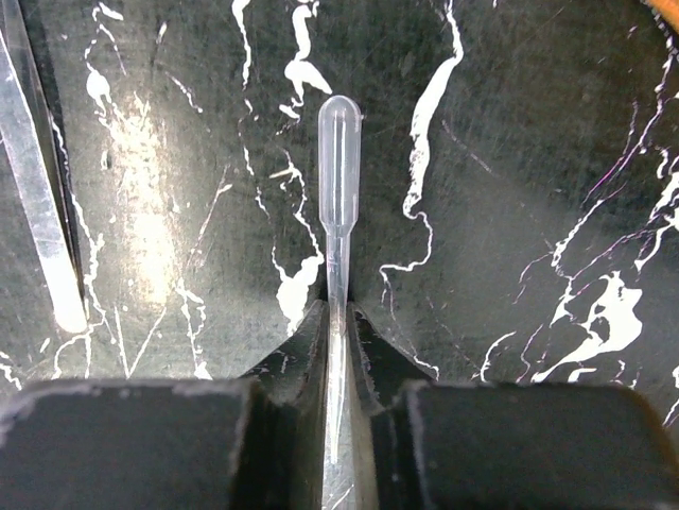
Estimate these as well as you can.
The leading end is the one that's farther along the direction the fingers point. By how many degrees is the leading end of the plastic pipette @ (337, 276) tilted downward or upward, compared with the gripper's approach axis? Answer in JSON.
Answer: {"direction": "up", "degrees": 65}
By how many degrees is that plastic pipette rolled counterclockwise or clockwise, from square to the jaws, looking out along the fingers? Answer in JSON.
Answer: {"direction": "CW", "degrees": 2}
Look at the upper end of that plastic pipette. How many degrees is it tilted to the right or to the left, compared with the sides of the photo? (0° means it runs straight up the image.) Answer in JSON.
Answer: {"direction": "right", "degrees": 1}
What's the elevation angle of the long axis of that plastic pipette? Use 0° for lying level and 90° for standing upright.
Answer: 3°
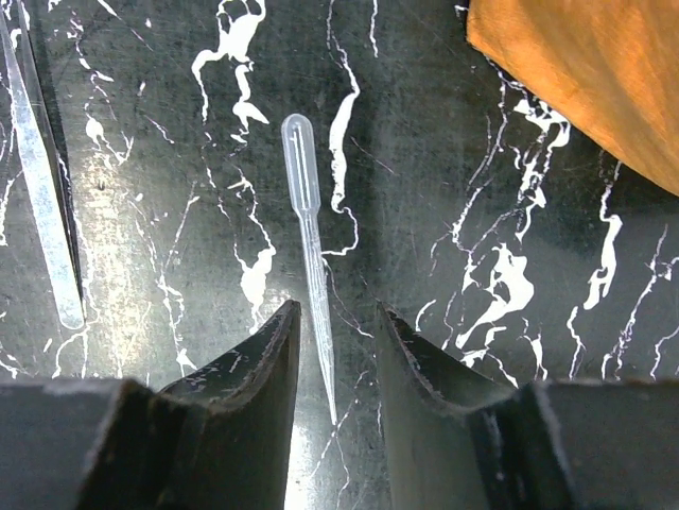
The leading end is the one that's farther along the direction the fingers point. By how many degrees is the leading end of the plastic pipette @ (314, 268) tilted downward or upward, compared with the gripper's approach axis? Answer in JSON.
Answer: {"direction": "up", "degrees": 64}
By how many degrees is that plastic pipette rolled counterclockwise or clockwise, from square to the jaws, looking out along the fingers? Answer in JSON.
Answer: {"direction": "CCW", "degrees": 5}
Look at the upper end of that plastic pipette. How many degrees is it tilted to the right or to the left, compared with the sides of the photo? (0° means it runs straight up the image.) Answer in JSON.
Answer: {"direction": "left", "degrees": 8}
